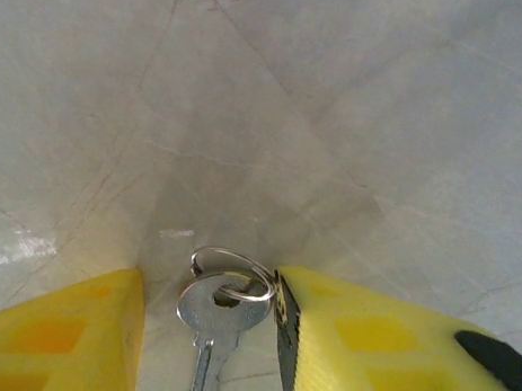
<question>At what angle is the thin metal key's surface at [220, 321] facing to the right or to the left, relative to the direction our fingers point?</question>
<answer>0 degrees</answer>
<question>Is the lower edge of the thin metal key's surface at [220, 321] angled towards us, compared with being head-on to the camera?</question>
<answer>No</answer>
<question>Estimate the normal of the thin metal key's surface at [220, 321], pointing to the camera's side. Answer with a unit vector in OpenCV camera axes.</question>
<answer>[0.10, 0.54, -0.84]</answer>
